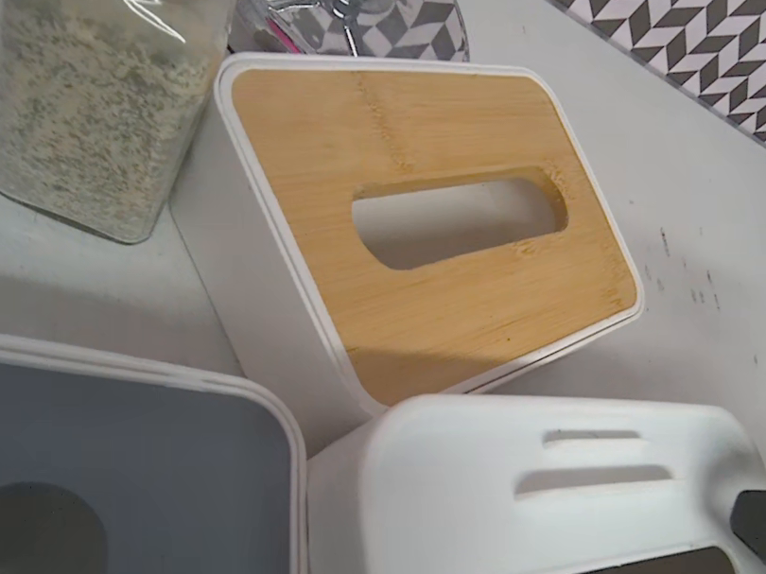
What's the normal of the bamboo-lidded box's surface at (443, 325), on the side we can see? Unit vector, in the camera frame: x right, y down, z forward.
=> [0.56, -0.39, -0.73]
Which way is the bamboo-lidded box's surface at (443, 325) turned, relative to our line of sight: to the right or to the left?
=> to the right
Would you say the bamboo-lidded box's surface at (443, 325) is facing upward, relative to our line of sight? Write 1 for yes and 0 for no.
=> 1
